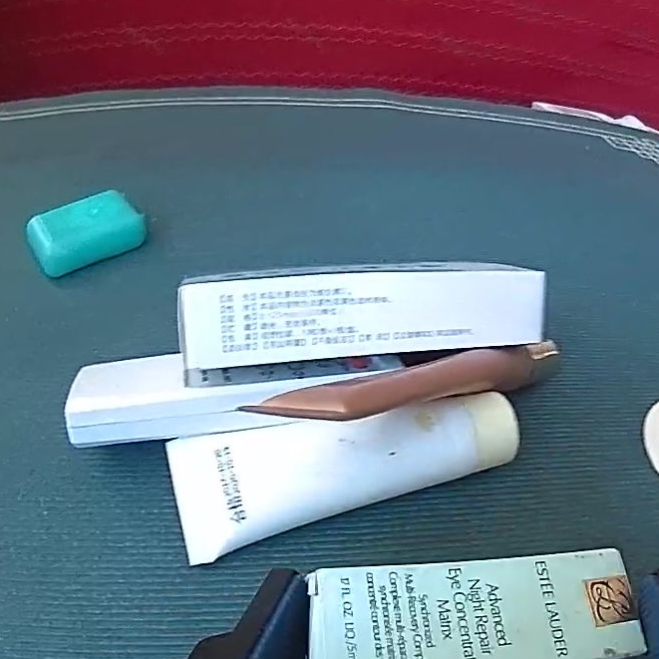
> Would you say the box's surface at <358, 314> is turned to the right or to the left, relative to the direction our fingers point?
To the right
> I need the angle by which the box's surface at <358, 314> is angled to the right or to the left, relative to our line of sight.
14 deg to the right
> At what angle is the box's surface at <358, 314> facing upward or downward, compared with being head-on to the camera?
4 deg downward
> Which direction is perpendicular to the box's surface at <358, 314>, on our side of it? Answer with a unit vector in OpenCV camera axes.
[0.20, 0.09, -0.98]
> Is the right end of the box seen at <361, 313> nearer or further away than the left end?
Further away
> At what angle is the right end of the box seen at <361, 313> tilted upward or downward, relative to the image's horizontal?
4 deg upward
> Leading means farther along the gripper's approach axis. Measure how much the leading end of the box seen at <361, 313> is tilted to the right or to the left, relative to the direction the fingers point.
67 deg to the right
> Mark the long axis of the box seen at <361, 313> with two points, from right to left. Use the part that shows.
<545, 304> and <179, 329>
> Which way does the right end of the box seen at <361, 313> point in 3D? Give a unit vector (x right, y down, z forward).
[0.98, -0.07, 0.19]
